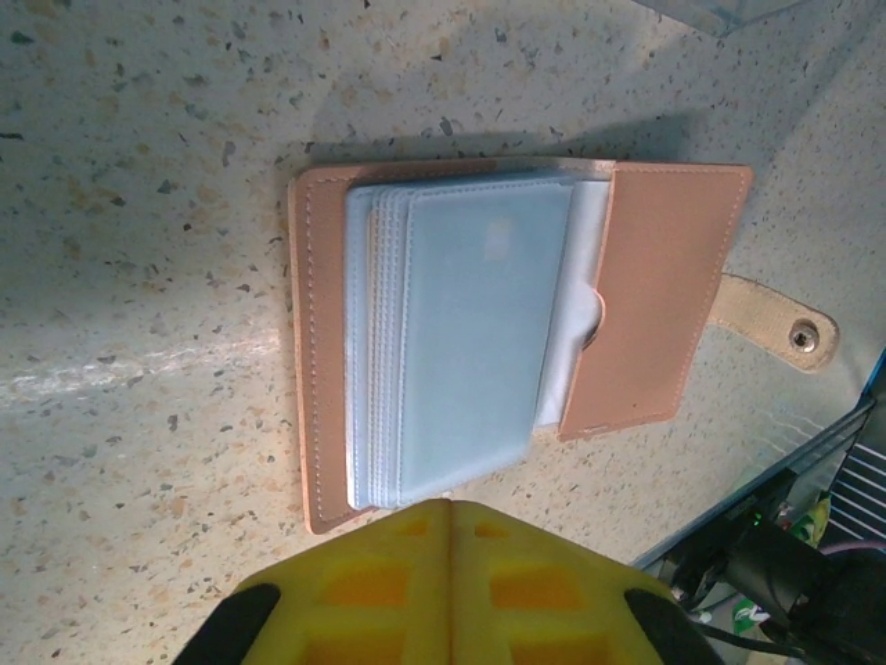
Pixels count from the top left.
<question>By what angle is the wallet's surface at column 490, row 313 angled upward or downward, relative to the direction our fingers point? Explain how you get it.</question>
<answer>Normal (right, down, forward): x=0.54, y=0.39, z=-0.74
Fingers: x=0.02, y=-0.46, z=0.89
Result: Downward by 1°</answer>
